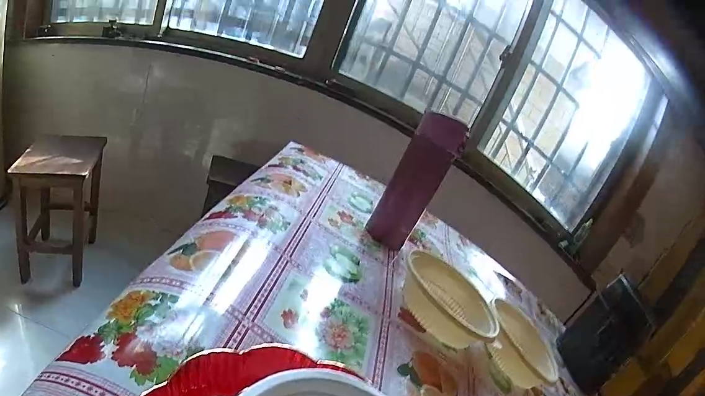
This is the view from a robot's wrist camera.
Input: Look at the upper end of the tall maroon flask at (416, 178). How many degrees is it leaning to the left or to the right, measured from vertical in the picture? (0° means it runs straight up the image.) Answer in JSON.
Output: {"direction": "right", "degrees": 30}
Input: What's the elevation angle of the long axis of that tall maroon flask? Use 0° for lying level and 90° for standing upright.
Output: 88°
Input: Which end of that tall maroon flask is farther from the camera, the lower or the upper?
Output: The lower end
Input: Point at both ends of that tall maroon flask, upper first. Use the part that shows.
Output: (451, 114) and (378, 242)
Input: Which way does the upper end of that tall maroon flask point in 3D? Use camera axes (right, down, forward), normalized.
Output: [0.44, -0.84, -0.32]
